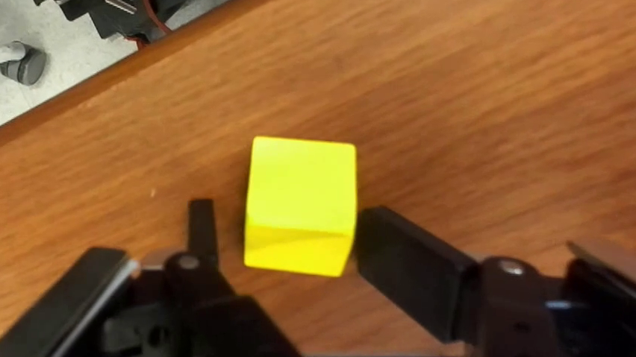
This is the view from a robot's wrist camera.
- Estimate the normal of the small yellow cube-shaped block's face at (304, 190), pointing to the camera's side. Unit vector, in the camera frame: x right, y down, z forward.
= x=0.06, y=-0.43, z=-0.90
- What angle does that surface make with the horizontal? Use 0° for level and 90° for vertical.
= 36°
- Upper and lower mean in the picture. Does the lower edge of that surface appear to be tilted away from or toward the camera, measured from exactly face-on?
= toward
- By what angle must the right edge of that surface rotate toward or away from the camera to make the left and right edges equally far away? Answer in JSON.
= {"turn": "toward", "degrees": 2}
